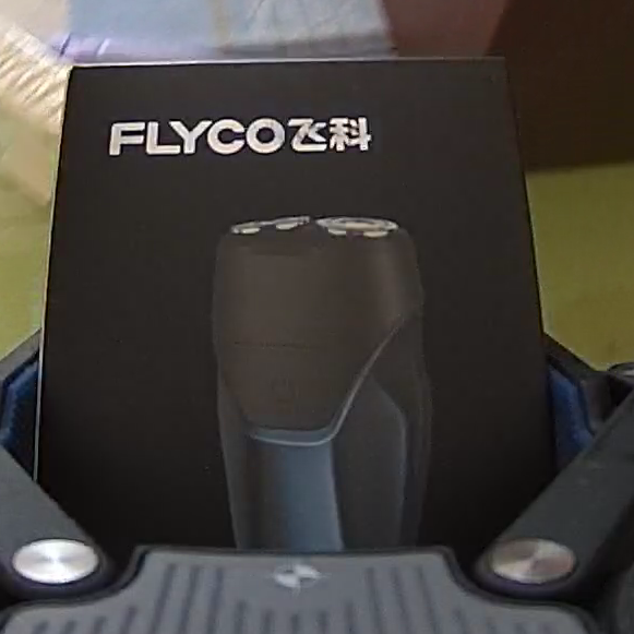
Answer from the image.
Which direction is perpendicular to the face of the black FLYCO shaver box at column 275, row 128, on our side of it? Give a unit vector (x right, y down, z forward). x=0.04, y=-0.22, z=-0.98
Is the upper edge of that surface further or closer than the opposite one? Further
